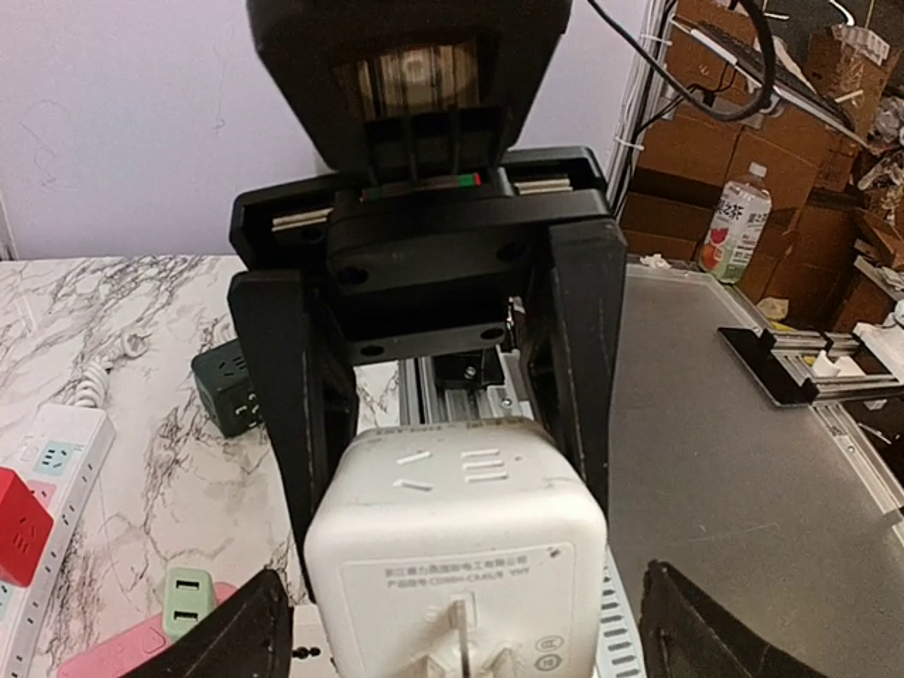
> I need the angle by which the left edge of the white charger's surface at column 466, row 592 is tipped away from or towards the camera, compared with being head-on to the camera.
4 degrees towards
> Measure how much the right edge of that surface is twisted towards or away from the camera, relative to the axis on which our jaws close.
3 degrees away
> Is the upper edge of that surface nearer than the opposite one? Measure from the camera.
yes
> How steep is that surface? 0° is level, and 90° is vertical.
58 degrees
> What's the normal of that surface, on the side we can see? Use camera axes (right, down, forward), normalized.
[0.02, 0.10, -0.99]
